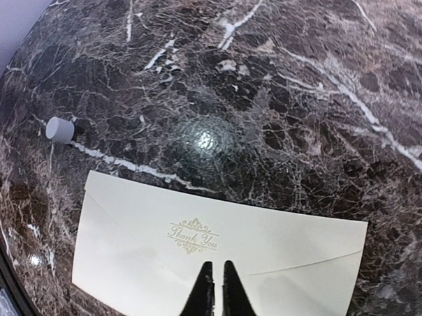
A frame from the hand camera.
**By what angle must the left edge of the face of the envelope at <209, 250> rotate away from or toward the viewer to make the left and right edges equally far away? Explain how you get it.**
Normal (right, down, forward): [-0.31, -0.23, -0.92]
Result: turn it toward the viewer by 19 degrees

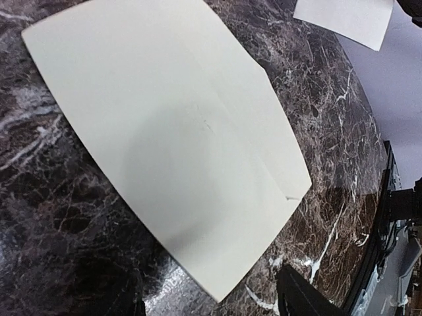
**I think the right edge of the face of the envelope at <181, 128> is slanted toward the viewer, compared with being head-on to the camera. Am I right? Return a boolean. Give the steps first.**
Normal (right, down, forward): [0.55, -0.18, -0.82]
Result: false

